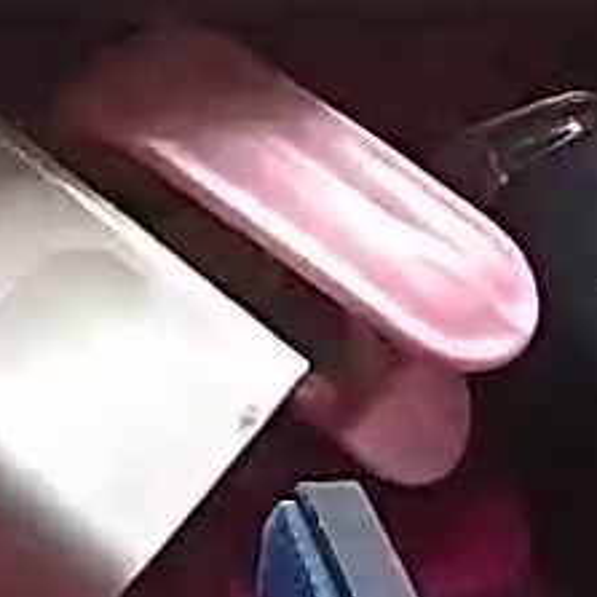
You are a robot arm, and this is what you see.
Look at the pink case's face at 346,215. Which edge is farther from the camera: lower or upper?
upper
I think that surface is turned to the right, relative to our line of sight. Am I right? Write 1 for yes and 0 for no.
1
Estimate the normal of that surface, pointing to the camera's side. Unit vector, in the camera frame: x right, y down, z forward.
[0.35, -0.57, -0.75]
